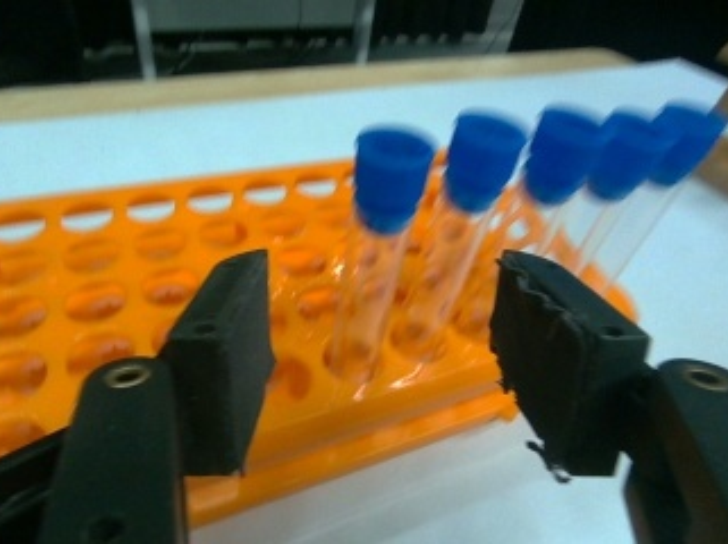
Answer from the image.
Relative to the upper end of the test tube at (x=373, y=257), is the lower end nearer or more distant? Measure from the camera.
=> More distant
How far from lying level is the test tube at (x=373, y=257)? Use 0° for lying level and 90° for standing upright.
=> 85°
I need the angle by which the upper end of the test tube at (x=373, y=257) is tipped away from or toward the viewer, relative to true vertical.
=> Toward by 4°
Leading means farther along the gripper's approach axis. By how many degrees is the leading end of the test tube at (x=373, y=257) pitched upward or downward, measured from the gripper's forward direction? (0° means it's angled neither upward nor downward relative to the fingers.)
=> Down by 60°
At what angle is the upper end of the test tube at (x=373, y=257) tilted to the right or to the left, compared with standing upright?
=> Left by 1°
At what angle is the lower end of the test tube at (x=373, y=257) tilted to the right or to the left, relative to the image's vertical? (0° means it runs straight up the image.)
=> Left by 10°
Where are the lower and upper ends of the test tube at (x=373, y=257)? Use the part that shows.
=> (x=350, y=382) and (x=397, y=128)
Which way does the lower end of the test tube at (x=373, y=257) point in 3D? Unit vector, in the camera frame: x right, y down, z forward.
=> (-0.11, 0.68, 0.73)
